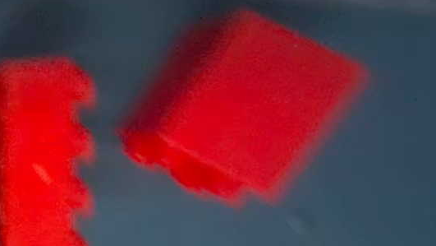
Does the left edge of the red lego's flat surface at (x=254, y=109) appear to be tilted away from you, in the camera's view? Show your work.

Normal (right, down, forward): (0.43, 0.02, -0.90)
Result: no

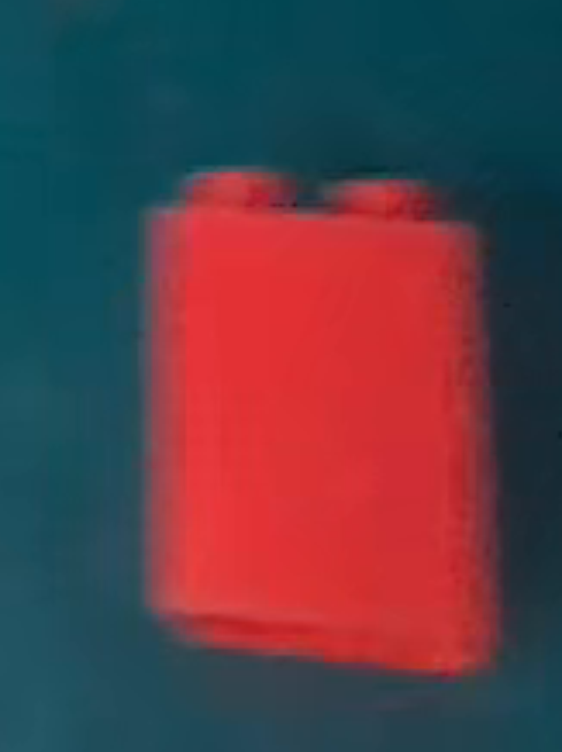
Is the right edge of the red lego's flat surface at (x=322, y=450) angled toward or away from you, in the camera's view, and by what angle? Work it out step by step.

Normal (right, down, forward): (-0.04, -0.16, -0.99)
Result: 2 deg toward me

